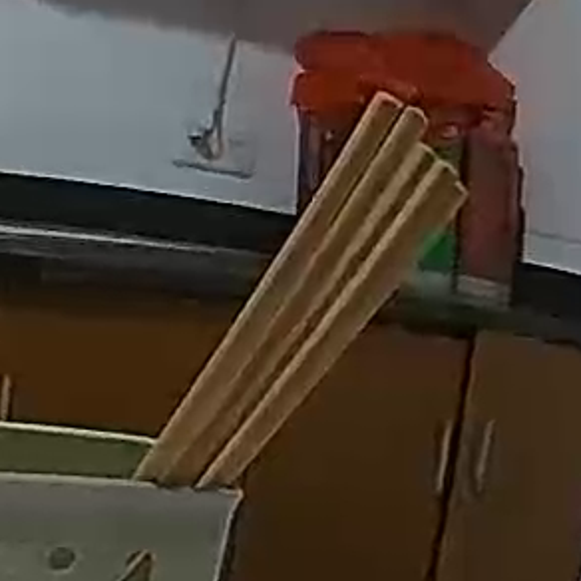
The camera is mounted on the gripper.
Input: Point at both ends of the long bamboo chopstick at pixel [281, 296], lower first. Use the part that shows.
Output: [155, 491] and [398, 99]
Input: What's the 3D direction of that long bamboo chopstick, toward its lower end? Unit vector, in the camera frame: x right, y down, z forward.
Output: [-0.55, 0.83, 0.14]
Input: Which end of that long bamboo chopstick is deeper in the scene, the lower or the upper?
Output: the lower end
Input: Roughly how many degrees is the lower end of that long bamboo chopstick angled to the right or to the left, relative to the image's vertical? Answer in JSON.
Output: {"direction": "left", "degrees": 32}
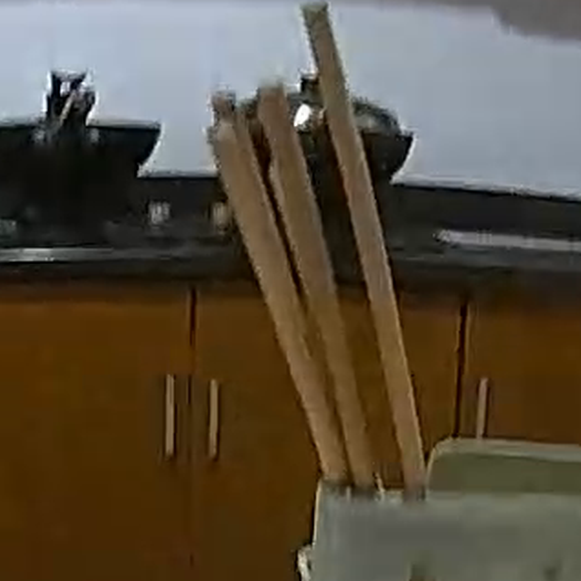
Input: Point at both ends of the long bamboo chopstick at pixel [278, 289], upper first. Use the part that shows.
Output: [213, 96] and [338, 483]
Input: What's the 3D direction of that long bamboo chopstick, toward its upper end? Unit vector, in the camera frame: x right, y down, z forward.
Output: [-0.26, -0.86, -0.44]
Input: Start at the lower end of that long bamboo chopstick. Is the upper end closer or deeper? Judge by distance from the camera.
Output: closer
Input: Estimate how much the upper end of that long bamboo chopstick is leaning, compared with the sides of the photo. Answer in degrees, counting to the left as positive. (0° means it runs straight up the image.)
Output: 18
